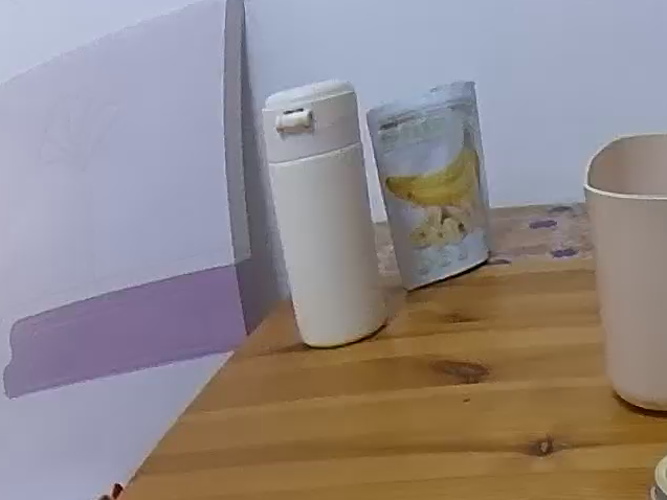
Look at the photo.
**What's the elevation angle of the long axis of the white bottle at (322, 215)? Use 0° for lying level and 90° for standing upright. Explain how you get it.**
Ends: lower (343, 345); upper (308, 84)
Axis, upper to lower (right, down, forward): (0.18, 0.95, 0.27)
Up: (-0.20, -0.95, -0.25)
Result: 88 degrees

